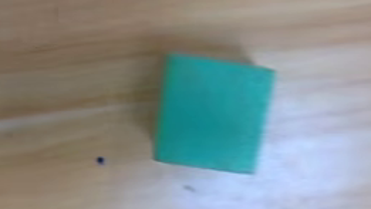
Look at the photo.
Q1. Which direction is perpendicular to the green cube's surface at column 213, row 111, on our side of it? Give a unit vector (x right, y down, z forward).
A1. [0.07, 0.11, -0.99]

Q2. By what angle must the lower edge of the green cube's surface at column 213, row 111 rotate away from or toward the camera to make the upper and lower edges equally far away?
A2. Turn it toward the camera by 7°.

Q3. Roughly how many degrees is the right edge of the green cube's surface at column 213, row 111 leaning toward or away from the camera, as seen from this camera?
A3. Away from the camera by 7°.

